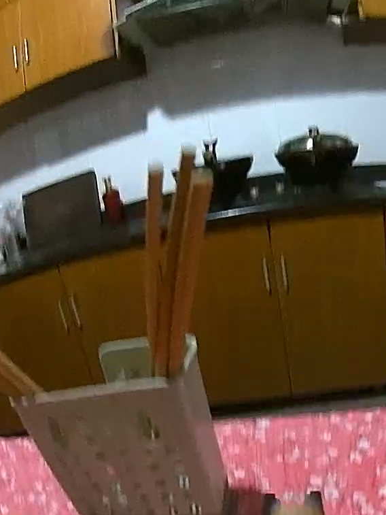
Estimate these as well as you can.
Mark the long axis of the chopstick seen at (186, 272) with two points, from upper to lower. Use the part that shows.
(204, 169) and (173, 376)

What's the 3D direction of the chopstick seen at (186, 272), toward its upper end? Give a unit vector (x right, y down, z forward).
[0.12, -0.86, -0.49]

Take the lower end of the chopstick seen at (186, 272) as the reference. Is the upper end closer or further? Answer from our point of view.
Closer

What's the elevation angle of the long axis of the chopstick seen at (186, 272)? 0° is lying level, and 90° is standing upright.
63°

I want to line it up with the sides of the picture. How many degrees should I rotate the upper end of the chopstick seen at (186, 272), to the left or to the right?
Turn it left by 8°

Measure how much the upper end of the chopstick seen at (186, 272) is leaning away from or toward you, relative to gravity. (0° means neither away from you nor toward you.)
Toward by 23°

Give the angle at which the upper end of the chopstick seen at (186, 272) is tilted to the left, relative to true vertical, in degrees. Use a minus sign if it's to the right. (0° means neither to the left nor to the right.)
-17

